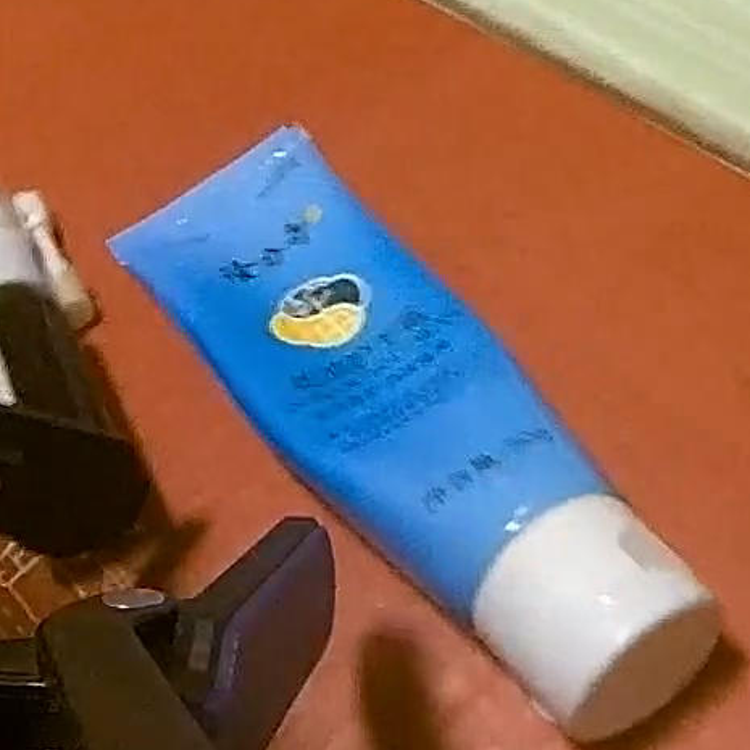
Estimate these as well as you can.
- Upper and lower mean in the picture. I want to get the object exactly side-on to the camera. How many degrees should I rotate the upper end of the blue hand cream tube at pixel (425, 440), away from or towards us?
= Turn it 49° towards us.
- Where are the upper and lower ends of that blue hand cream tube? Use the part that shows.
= (194, 167) and (666, 703)
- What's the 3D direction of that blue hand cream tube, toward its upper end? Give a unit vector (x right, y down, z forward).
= x=-0.44, y=-0.50, z=0.74
